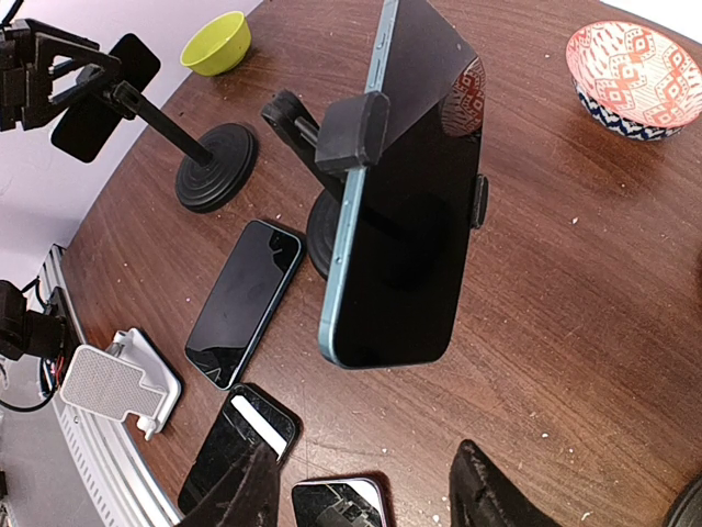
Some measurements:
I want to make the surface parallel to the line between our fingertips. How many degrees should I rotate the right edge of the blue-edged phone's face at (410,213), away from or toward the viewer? turn it 44 deg toward the viewer
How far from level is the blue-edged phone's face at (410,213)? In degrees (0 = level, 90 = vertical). 70 deg
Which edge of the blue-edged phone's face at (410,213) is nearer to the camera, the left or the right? left
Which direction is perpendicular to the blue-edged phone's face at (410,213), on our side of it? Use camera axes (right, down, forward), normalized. x=0.68, y=0.11, z=-0.73
